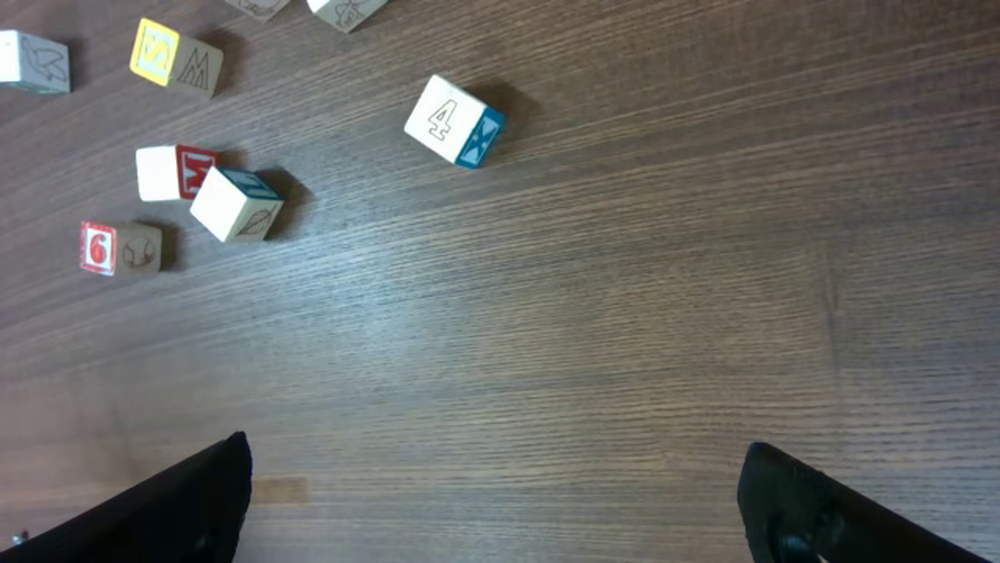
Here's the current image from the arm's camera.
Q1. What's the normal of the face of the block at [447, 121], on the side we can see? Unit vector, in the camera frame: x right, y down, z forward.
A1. [-0.30, 0.14, -0.94]

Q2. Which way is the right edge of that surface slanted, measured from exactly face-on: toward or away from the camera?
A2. Toward.

